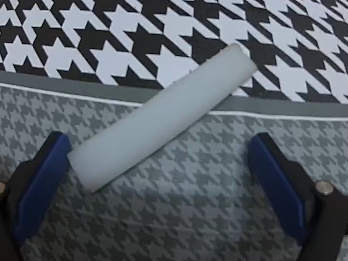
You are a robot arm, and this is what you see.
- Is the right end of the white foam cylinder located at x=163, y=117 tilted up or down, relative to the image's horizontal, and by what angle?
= up by 37 deg
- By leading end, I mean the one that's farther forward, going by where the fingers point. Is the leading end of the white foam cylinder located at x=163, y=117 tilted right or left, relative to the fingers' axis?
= right
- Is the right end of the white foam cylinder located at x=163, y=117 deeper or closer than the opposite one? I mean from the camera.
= deeper
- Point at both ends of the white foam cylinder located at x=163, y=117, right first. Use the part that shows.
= x=246, y=53 and x=77, y=177
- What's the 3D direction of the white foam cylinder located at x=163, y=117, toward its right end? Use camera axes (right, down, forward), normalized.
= (0.77, -0.60, 0.22)
